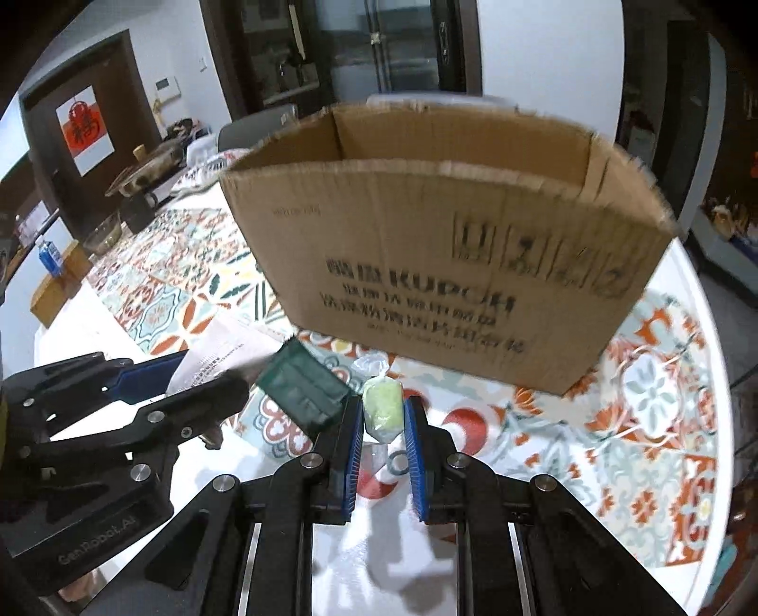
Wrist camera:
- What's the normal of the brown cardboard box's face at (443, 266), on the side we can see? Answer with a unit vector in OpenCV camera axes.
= (-0.37, 0.75, -0.55)
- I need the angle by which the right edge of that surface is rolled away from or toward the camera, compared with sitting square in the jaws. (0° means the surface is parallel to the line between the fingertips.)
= toward by 21 deg
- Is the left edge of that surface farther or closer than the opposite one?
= farther
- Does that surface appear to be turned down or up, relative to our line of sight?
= down
